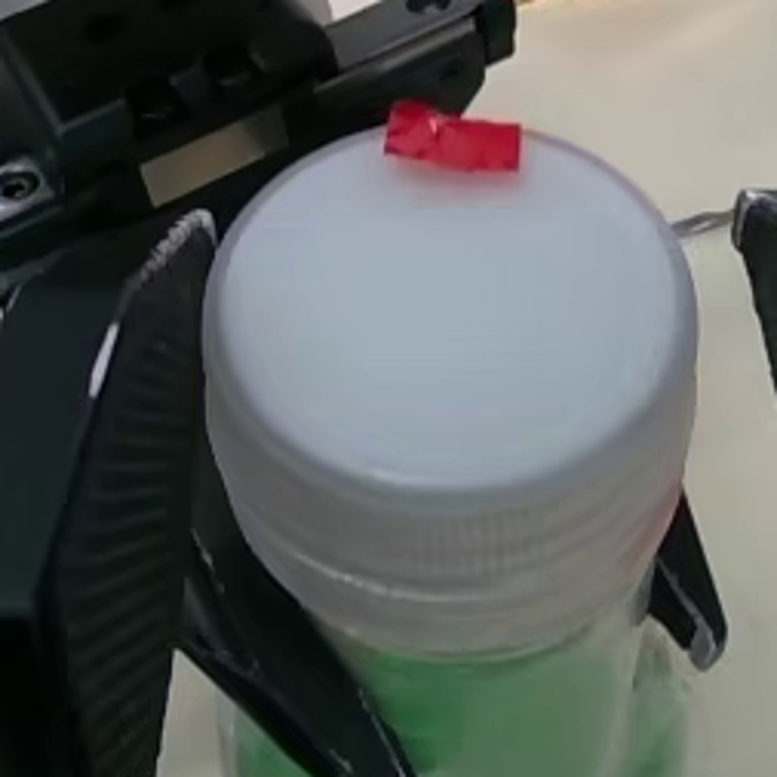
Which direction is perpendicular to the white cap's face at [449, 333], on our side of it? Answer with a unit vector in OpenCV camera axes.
[-0.04, -0.52, -0.85]
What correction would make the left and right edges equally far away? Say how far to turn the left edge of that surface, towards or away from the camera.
0 degrees
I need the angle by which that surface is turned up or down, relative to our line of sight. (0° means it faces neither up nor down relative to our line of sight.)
up by 34 degrees
